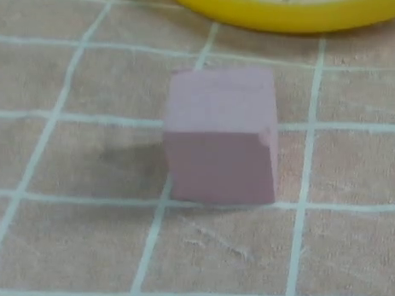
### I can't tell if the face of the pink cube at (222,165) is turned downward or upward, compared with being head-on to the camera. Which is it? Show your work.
Normal (right, down, forward): [-0.15, 0.67, -0.73]
Result: Down

